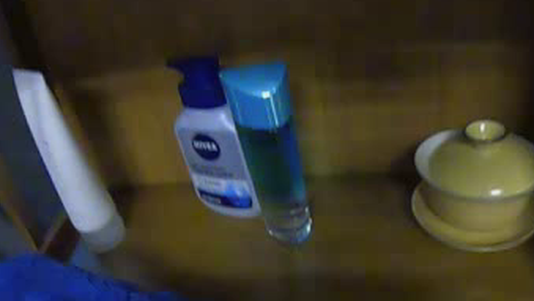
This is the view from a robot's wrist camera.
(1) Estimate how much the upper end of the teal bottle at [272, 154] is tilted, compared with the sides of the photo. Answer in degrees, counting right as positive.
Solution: -12
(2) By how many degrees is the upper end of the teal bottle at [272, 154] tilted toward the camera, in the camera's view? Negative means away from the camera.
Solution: 37
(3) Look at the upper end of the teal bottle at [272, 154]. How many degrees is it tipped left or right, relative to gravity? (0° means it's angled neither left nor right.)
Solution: 2° right.
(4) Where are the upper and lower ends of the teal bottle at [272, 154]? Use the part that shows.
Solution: [253, 64] and [293, 244]
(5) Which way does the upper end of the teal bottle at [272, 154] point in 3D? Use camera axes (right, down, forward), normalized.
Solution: (-0.17, -0.81, -0.57)
